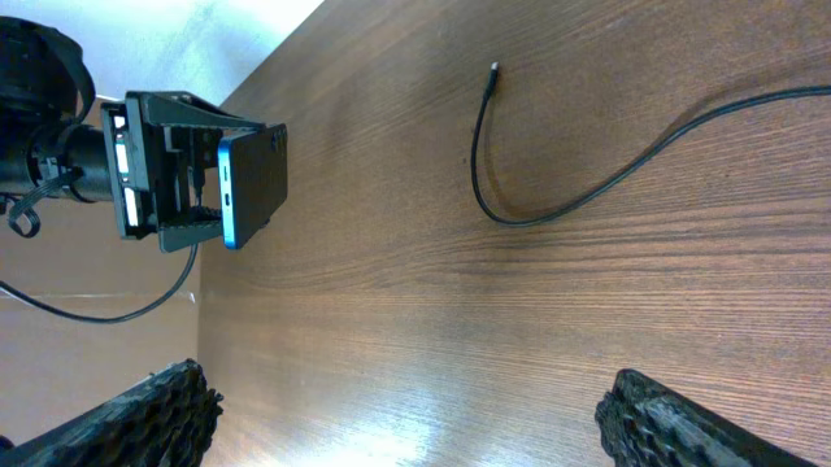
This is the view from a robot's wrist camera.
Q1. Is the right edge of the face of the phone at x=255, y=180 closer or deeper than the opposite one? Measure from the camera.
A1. Deeper.

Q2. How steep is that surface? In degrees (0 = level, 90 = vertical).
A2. 46 degrees.

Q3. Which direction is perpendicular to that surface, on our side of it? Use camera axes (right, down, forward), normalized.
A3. x=1.00, y=0.02, z=-0.05

